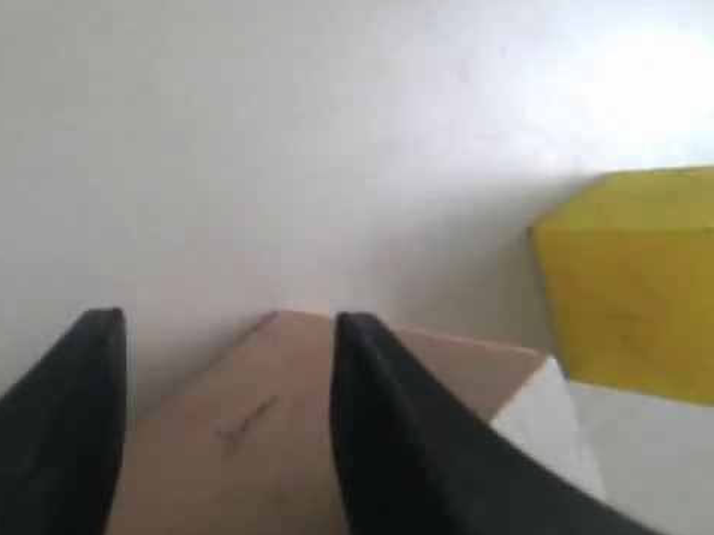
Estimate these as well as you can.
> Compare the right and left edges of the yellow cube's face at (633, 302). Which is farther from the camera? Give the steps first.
Normal (right, down, forward): [-0.72, 0.38, -0.59]
Result: the left edge
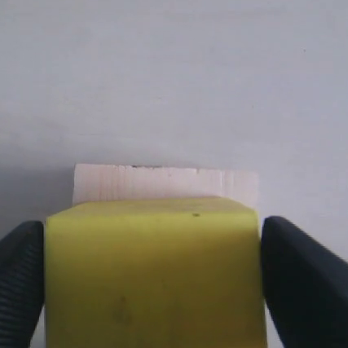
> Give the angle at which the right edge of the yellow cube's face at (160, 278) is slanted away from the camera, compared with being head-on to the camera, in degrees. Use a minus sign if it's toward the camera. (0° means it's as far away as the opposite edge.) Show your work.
Normal (right, down, forward): [0.07, -0.02, -1.00]
Result: 2
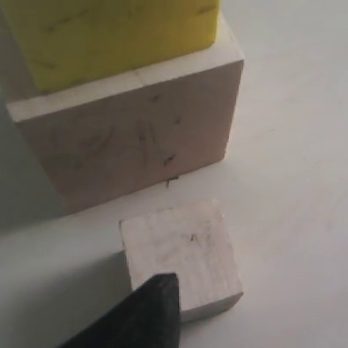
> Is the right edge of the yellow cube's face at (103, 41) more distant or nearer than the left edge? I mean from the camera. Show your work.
Normal (right, down, forward): [0.40, 0.82, -0.42]
Result: more distant
